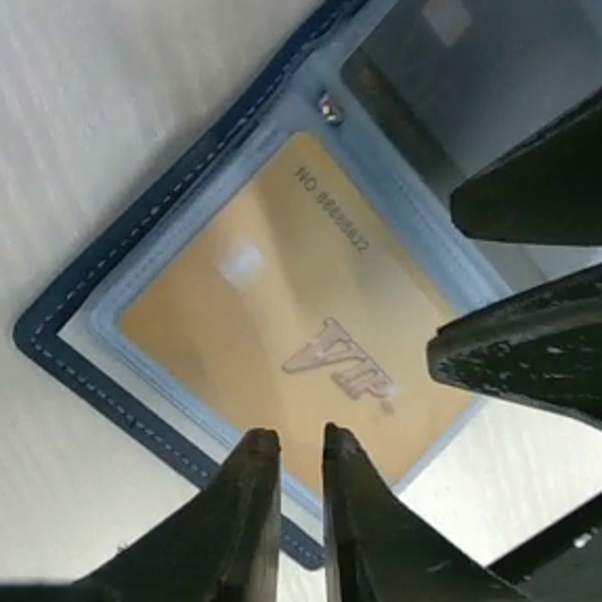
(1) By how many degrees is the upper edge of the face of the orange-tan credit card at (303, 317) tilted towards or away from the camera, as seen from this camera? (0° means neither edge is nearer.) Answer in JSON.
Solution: {"direction": "towards", "degrees": 22}
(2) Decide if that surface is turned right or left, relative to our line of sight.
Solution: right
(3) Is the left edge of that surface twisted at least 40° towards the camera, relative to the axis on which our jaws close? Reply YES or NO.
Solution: NO
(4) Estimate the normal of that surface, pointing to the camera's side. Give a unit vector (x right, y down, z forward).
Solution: [0.42, 0.32, -0.85]
